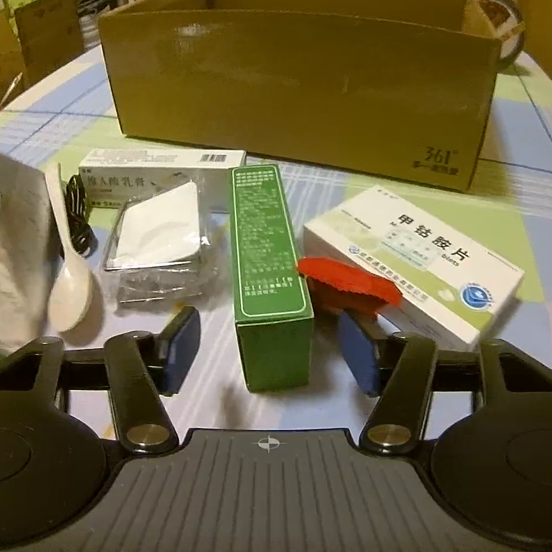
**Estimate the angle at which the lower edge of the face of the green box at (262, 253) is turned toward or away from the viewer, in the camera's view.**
46 deg toward

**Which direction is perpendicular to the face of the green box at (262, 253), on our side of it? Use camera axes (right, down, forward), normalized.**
x=0.00, y=-0.67, z=-0.74

